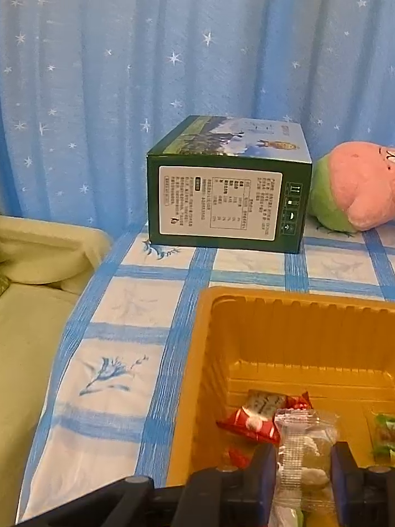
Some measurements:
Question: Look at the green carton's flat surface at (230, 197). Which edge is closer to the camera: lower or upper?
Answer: The upper edge.

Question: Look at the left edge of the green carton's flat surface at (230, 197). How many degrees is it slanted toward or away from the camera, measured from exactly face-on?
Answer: Away from the camera by 6°.

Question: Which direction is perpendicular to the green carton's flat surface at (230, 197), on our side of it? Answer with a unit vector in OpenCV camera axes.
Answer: x=-0.15, y=0.48, z=-0.87

